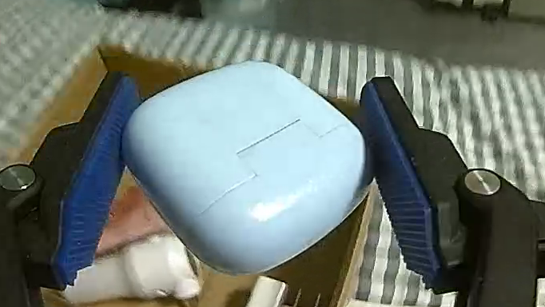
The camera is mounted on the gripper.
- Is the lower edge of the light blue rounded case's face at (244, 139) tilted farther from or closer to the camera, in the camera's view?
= Closer.
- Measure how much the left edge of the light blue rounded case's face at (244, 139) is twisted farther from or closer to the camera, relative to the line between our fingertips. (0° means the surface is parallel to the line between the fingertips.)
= 3° closer.
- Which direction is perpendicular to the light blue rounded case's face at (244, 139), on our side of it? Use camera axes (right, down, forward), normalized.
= [0.09, -0.60, -0.79]
